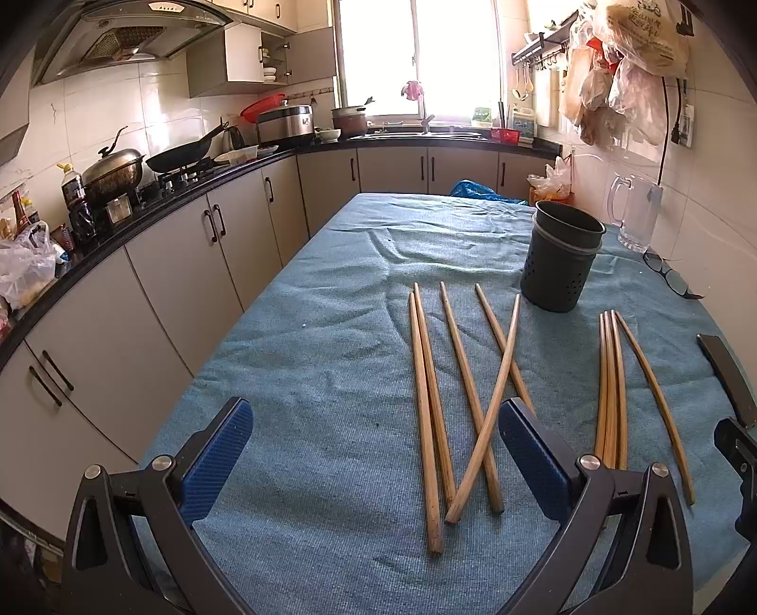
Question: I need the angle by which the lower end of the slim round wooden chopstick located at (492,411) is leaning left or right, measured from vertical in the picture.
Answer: 17° left

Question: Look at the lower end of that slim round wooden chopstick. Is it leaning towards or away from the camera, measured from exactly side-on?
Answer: towards

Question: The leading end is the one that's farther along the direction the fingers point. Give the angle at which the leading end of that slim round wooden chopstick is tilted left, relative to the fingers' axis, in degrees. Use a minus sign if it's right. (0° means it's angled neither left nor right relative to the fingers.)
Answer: -31

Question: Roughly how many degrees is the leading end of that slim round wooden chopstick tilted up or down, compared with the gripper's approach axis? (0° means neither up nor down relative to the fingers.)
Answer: 22° up

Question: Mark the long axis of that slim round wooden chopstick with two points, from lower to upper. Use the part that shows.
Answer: (450,523) and (520,294)

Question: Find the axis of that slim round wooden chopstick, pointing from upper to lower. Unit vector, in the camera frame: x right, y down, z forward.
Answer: [-0.48, 0.50, -0.72]

